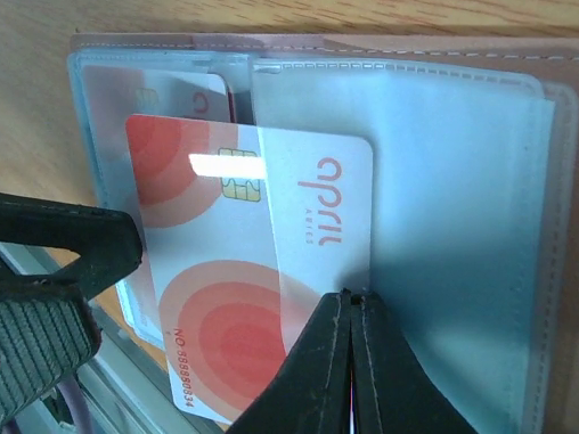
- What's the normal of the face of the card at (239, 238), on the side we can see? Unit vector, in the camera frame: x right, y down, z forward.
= [-0.57, 0.39, -0.73]
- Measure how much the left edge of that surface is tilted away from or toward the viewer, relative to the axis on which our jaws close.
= Away from the viewer by 27°.
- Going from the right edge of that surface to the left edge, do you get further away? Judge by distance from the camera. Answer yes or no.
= Yes.
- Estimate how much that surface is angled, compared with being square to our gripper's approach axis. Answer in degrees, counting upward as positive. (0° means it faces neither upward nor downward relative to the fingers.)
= 7
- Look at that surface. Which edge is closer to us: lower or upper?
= The upper edge.
